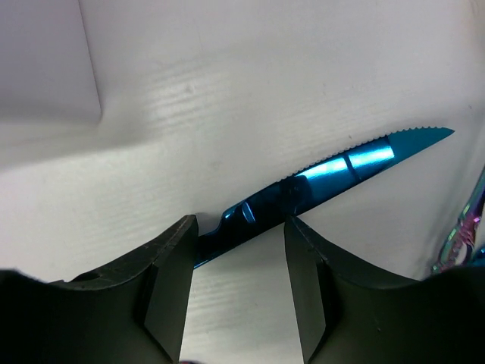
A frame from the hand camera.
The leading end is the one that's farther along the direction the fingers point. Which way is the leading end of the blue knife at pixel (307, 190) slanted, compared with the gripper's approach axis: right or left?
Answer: Right.
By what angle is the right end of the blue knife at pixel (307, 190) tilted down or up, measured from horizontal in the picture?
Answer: 27° up.
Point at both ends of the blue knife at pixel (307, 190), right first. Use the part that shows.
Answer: (446, 119) and (187, 250)
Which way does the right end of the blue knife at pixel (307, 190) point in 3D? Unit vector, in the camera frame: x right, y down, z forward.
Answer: [0.89, -0.46, -0.07]
